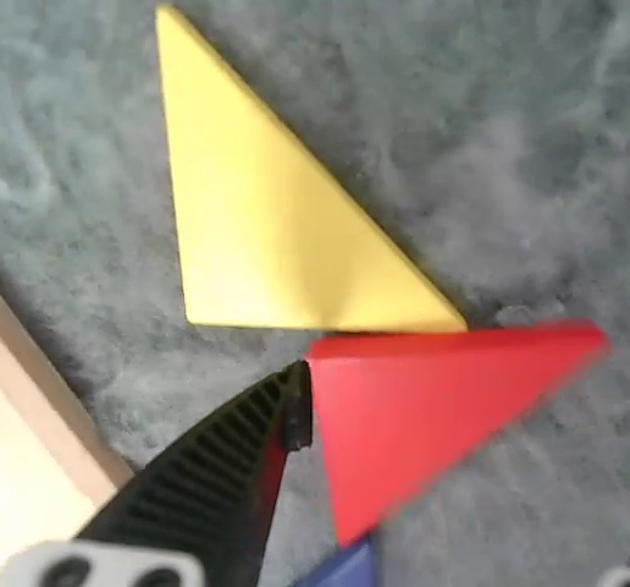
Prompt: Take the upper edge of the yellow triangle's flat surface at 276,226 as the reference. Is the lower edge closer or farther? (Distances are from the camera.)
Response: farther

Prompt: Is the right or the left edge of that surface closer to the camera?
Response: right

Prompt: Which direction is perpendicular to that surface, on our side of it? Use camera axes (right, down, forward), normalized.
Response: [-0.10, 0.41, -0.90]

